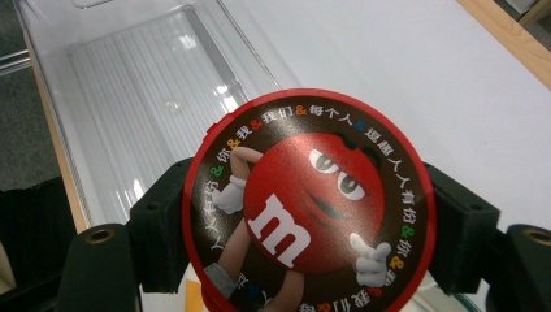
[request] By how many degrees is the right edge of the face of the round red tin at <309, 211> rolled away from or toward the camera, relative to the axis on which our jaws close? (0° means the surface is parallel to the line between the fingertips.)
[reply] 3° toward
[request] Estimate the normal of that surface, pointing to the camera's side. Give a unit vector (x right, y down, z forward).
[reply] (-0.04, -0.17, -0.98)
